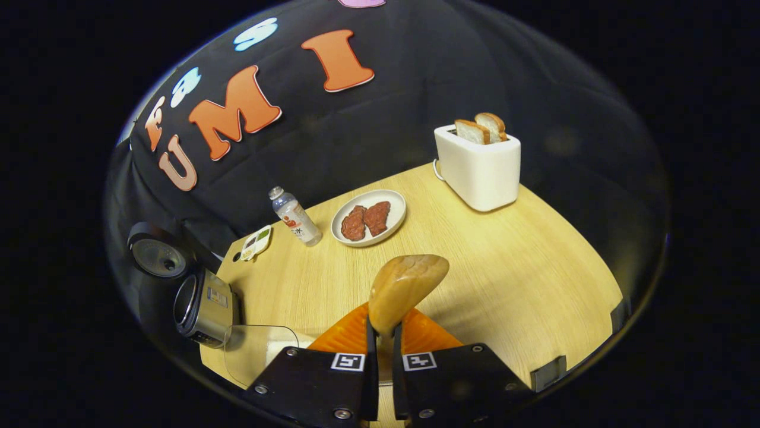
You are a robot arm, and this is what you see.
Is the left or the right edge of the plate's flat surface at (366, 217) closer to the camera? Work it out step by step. Normal (right, down, forward): x=-0.36, y=-0.70, z=-0.62
Result: the right edge
